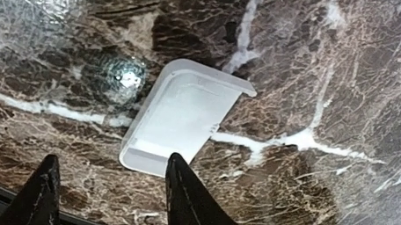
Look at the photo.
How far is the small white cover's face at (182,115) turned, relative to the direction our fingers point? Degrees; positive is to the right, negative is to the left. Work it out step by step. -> Normal (right, down, forward): [0.32, 0.70, -0.64]
Fingers: [-0.23, -0.69, 0.68]
Result: 5
